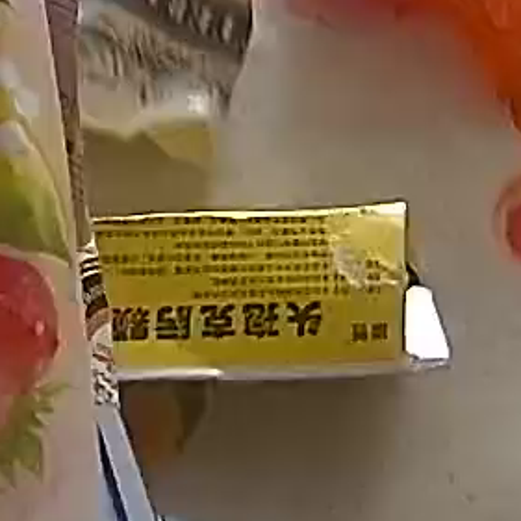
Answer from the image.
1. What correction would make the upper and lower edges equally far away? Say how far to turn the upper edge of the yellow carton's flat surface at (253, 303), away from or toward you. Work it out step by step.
Normal (right, down, forward): x=-0.04, y=-0.24, z=-0.97
Result: Turn it toward me by 12°
